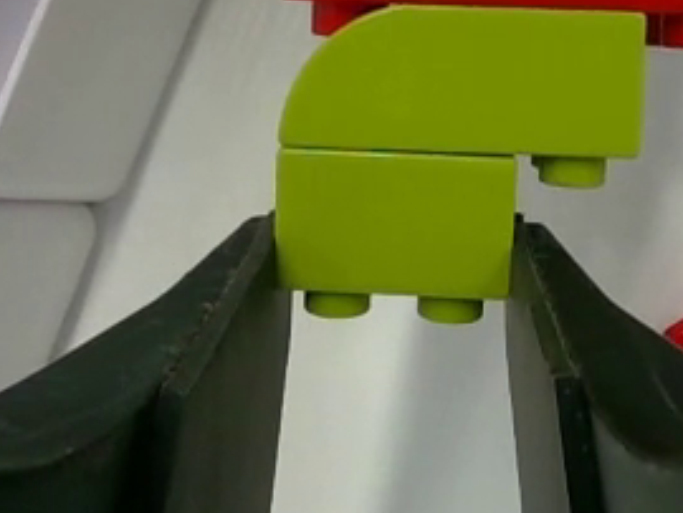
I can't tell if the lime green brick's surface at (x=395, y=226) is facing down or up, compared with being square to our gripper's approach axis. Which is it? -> up
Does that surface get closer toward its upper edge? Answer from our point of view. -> yes
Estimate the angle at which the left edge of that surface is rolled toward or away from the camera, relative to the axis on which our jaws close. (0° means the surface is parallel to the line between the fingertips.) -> 2° away from the camera
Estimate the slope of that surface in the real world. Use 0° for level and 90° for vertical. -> 18°
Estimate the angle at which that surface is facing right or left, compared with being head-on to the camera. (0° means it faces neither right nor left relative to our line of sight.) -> 5° left
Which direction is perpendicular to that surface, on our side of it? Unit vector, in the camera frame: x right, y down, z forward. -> (-0.13, 0.29, -0.95)
